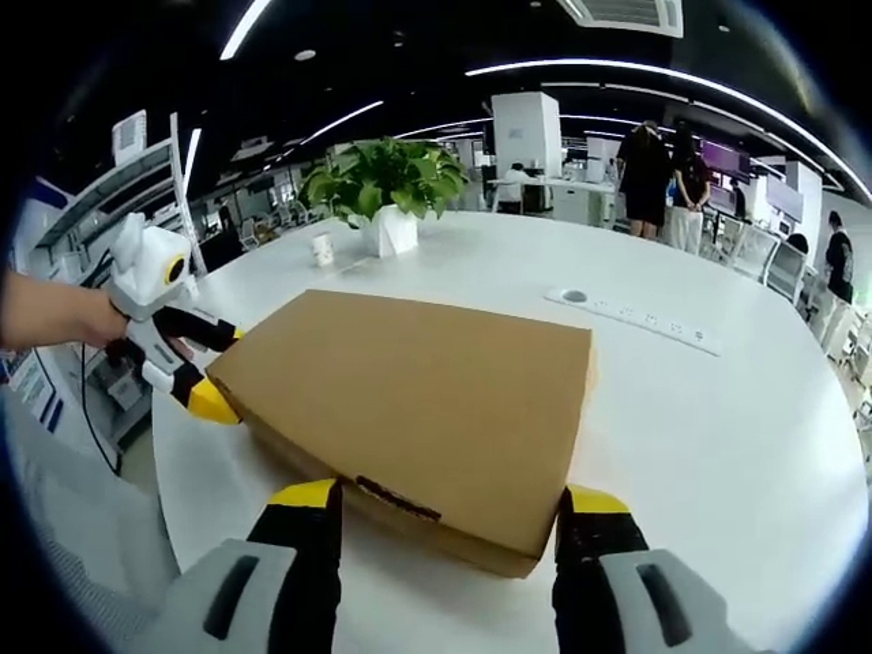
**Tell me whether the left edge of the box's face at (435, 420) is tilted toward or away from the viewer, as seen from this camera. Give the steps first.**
Normal (right, down, forward): [-0.14, -0.85, -0.52]
Result: away

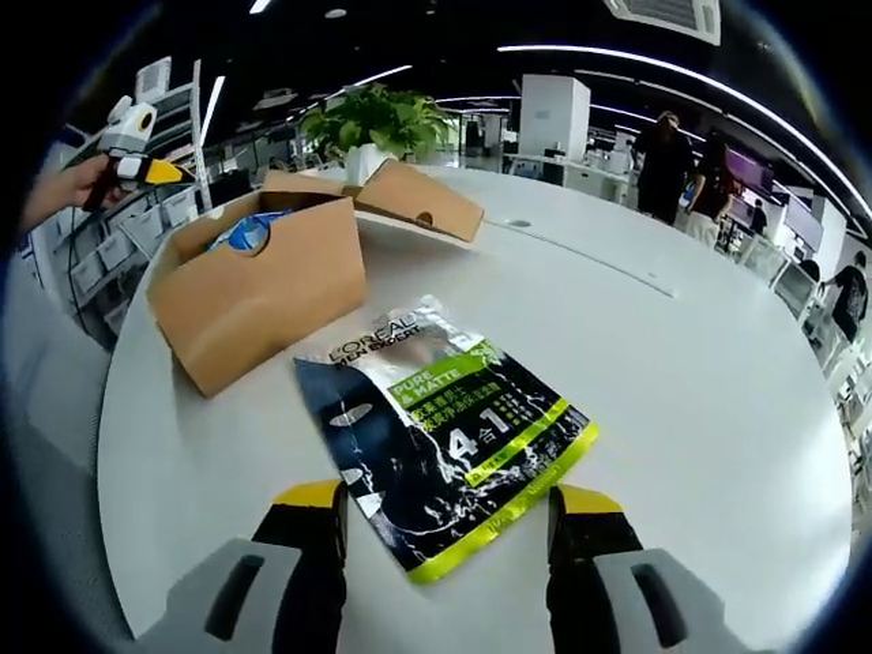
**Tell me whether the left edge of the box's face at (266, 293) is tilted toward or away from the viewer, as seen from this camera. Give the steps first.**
Normal (right, down, forward): [0.71, 0.40, -0.57]
Result: toward

